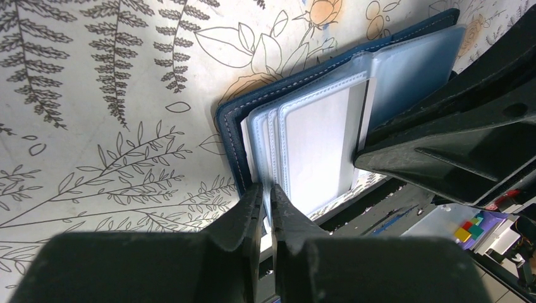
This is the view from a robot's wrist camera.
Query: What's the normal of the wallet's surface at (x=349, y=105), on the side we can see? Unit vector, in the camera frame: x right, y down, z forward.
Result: (0.50, 0.53, -0.68)
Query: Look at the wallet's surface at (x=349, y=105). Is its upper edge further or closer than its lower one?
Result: closer
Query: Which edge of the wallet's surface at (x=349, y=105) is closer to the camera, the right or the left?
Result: left
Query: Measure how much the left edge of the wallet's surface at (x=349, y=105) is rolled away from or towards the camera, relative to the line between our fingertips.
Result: towards by 31 degrees
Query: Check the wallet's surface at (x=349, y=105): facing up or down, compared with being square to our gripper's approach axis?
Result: up
